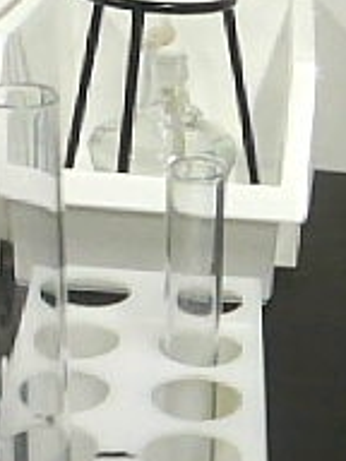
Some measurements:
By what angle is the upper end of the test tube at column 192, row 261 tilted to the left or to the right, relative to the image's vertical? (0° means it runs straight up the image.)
1° right

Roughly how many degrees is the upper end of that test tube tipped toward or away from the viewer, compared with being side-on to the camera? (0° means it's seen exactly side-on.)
35° toward

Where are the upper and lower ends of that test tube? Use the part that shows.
column 193, row 154 and column 191, row 366

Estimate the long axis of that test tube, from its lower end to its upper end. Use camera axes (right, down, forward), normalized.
(0.00, -0.84, -0.54)

